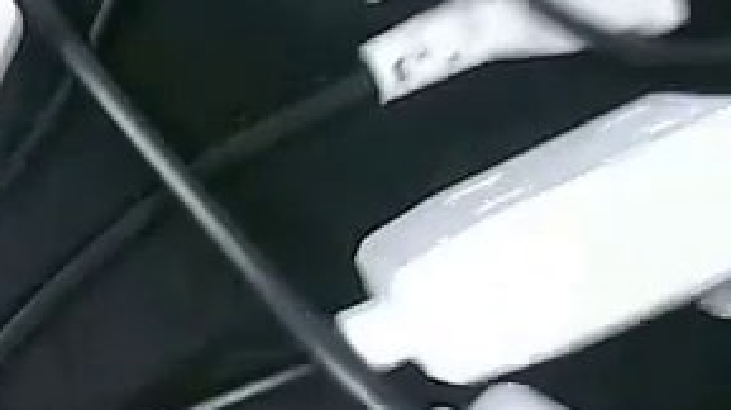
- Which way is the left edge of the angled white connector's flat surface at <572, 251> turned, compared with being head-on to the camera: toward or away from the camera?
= Toward
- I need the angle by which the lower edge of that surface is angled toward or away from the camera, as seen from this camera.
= Away by 8 degrees
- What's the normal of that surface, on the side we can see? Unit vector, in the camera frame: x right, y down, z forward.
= [0.15, 0.09, -0.98]
